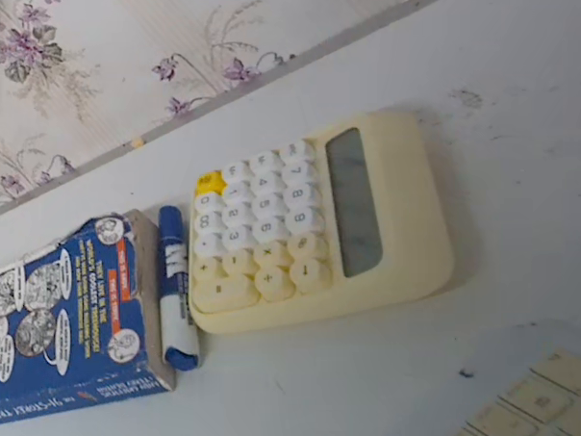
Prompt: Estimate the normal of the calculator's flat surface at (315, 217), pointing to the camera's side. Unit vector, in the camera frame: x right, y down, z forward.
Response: x=-0.47, y=-0.58, z=-0.67

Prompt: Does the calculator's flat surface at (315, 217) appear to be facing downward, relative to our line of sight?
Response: No

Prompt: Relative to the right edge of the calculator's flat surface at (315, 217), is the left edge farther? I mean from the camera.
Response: Yes

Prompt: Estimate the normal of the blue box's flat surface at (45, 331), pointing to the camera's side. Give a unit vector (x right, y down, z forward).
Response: x=-0.48, y=-0.51, z=-0.71

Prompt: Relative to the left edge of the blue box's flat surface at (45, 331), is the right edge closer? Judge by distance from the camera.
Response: Yes

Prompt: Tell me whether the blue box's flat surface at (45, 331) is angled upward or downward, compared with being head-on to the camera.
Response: Up

